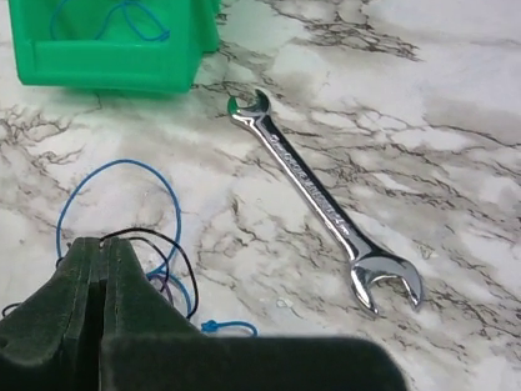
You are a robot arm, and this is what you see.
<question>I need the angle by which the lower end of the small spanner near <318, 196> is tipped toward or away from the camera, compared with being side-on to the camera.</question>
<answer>toward by 26°</answer>
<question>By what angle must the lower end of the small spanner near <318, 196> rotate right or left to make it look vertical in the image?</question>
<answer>turn it left by 38°</answer>
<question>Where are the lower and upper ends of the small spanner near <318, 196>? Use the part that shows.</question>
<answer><409, 312> and <236, 93></answer>
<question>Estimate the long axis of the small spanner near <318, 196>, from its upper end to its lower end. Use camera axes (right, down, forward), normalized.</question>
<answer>(0.49, 0.73, -0.47)</answer>
